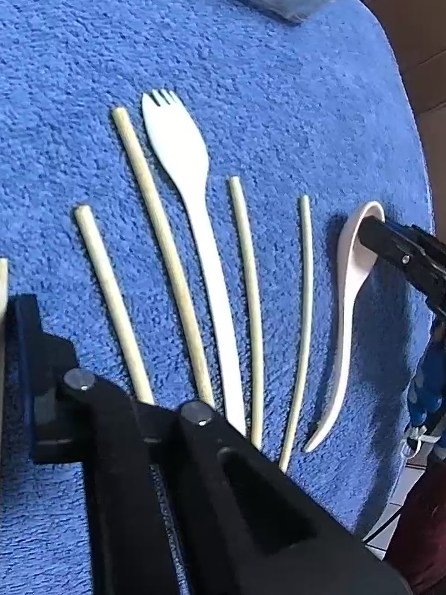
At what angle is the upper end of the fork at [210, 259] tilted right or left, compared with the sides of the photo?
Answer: left by 12°
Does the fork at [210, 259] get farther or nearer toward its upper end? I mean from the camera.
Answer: nearer
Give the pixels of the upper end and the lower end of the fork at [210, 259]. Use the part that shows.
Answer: [158, 88] and [235, 435]
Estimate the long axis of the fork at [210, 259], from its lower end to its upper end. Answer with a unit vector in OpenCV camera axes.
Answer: x=-0.21, y=-0.95, z=-0.25
